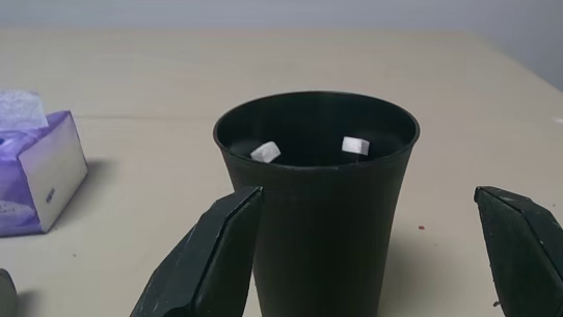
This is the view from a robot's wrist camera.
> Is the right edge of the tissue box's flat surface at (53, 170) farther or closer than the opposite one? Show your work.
Normal (right, down, forward): (1.00, -0.04, 0.04)
Result: farther
